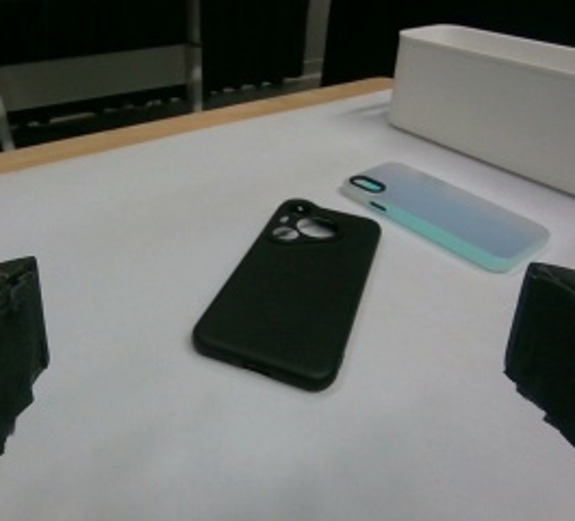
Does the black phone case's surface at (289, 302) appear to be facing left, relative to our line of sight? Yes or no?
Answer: no
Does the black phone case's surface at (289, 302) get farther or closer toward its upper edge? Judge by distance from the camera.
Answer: farther
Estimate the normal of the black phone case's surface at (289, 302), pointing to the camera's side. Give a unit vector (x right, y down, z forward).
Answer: x=0.11, y=-0.80, z=-0.59
